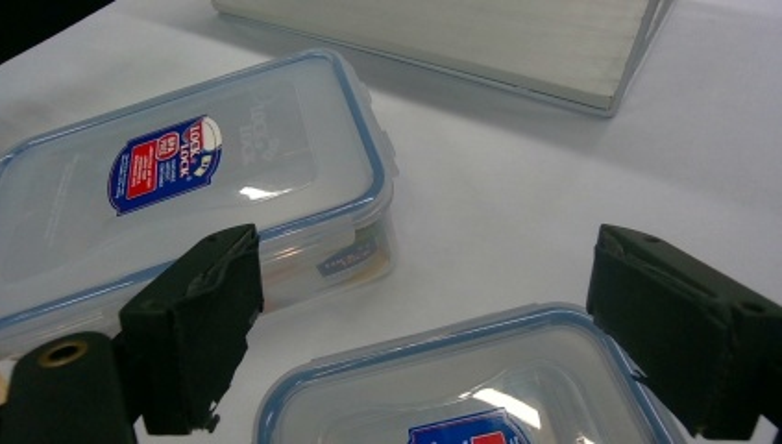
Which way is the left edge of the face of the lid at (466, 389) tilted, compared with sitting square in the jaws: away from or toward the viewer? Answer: Away
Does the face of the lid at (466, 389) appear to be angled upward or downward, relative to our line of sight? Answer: Up
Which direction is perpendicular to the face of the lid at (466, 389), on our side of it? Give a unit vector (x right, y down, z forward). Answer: (-0.15, -0.57, -0.81)
